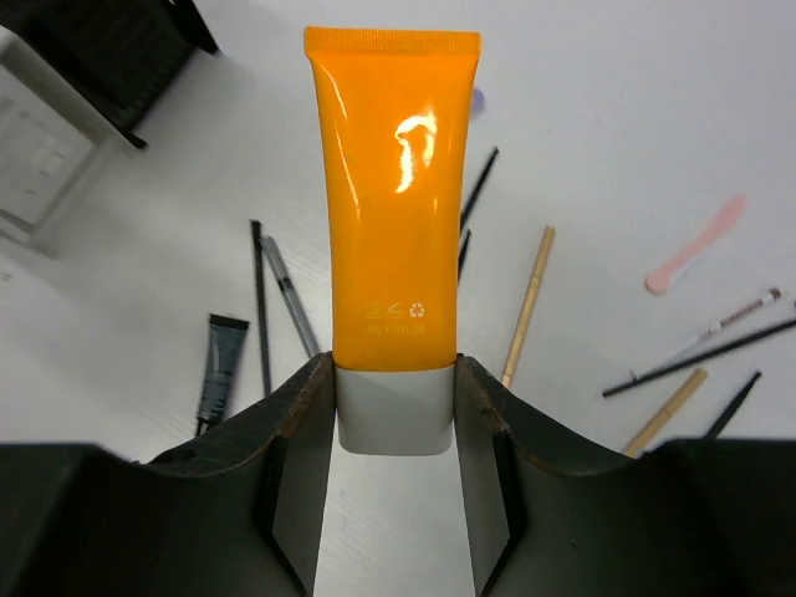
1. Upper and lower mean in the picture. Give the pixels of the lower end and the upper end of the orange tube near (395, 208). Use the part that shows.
(399, 371) and (391, 26)
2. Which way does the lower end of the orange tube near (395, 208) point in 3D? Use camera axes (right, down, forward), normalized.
(0.02, 0.98, 0.18)
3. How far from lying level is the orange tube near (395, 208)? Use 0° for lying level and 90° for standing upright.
23 degrees
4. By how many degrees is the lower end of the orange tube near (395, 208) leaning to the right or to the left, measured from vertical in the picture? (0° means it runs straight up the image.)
To the right by 1 degree
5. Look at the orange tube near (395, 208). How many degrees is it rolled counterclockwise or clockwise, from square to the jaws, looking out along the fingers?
Counterclockwise by 1 degree
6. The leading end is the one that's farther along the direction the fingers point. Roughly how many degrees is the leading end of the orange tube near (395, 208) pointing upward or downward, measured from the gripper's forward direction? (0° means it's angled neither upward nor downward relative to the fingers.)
Upward by 51 degrees
